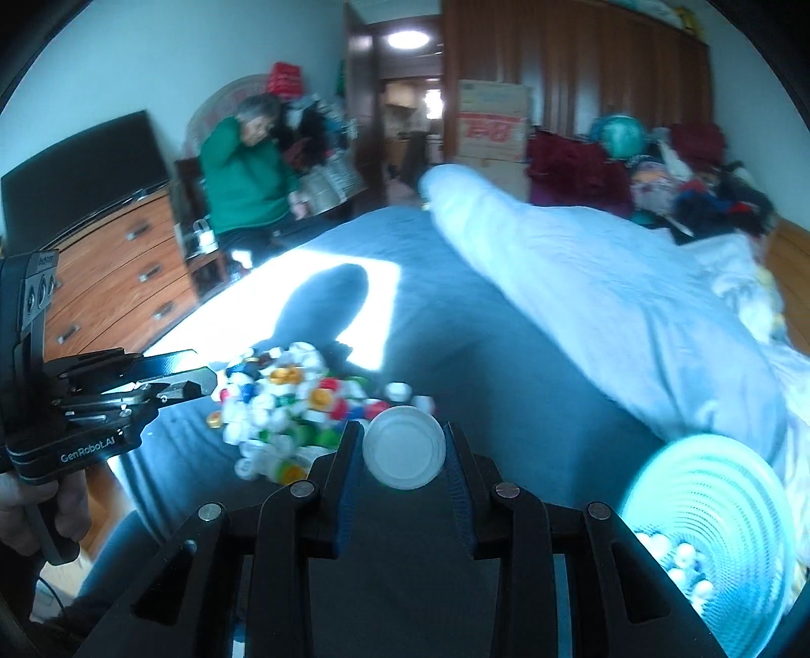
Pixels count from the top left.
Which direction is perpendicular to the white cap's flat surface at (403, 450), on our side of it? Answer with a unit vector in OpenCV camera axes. (0.05, -0.50, -0.87)
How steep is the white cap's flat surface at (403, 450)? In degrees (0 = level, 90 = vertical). 25 degrees
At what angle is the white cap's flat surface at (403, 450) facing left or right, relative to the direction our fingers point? 2 degrees right
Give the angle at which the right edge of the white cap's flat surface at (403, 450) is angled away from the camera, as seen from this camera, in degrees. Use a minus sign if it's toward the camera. 3
